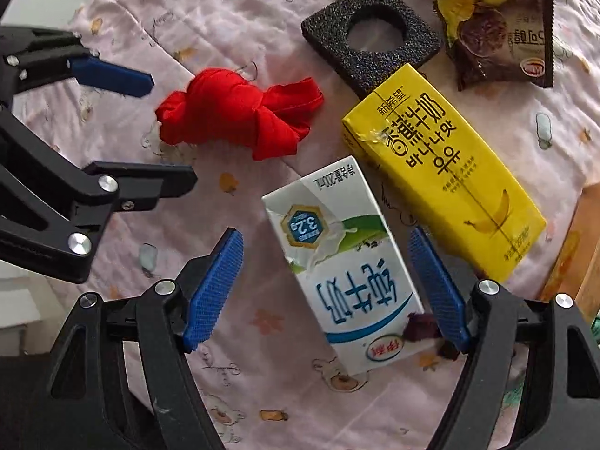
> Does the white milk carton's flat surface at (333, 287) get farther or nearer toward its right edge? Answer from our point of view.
Nearer
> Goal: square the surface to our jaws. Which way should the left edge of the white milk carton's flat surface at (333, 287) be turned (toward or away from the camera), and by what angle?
Turn it 10° toward the camera
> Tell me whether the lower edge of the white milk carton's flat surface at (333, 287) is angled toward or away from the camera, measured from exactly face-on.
Away from the camera
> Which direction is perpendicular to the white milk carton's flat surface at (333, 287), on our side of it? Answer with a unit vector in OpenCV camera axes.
x=-0.25, y=0.11, z=-0.96
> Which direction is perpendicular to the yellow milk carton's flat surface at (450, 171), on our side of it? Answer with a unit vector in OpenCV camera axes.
x=-0.19, y=0.06, z=-0.98
